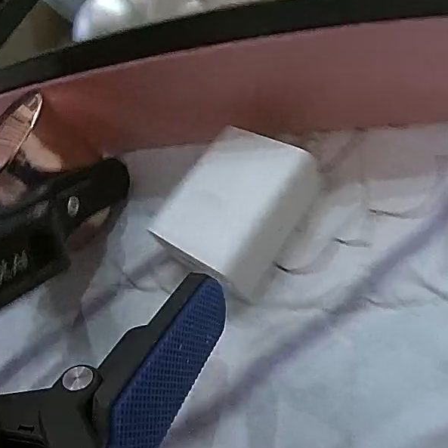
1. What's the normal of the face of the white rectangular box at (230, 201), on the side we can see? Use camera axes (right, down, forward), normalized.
[-0.41, -0.51, -0.76]
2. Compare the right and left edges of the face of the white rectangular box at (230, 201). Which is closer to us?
The right edge.
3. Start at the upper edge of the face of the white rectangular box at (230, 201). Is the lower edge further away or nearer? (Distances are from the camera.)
Nearer.
